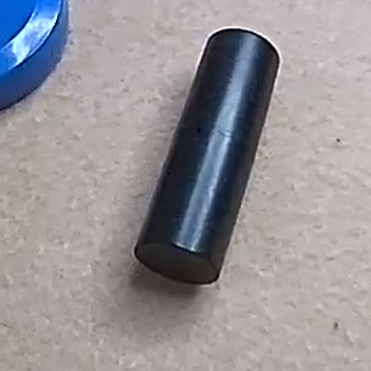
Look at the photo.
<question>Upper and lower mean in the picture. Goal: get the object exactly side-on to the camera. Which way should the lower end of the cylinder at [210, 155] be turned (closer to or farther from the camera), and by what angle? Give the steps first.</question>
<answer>Ends: lower [175, 282]; upper [244, 28]
Axis, upper to lower (right, down, forward): x=-0.25, y=0.86, z=-0.44
Result: Turn it 30 degrees farther from the camera</answer>
